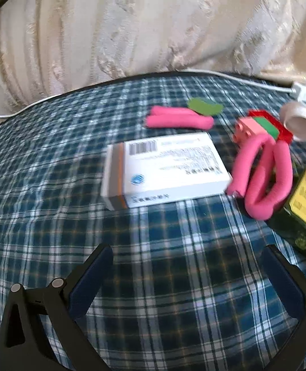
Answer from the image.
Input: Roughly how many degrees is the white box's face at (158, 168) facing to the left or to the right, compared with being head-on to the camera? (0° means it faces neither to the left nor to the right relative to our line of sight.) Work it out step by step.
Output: Normal (right, down, forward): x=-0.10, y=-0.61, z=-0.79
Result: 5 degrees left
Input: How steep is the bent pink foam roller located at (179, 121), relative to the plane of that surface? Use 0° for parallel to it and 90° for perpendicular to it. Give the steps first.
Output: Ends: right (213, 122); left (145, 122)
Axis, left to right (right, down, forward): x=1.00, y=-0.02, z=-0.08
Other normal: x=-0.10, y=-0.61, z=-0.79
Result: 1 degree
